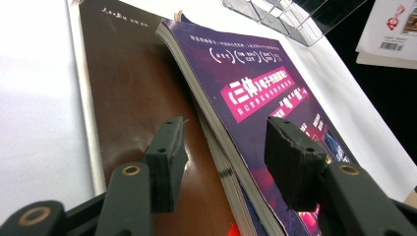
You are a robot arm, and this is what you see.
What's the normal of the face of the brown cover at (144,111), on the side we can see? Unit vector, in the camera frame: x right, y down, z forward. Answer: [0.59, -0.48, -0.65]
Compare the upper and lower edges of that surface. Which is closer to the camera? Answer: Lower.
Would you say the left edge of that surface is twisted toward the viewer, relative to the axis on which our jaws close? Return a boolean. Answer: True
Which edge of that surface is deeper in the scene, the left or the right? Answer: Right.
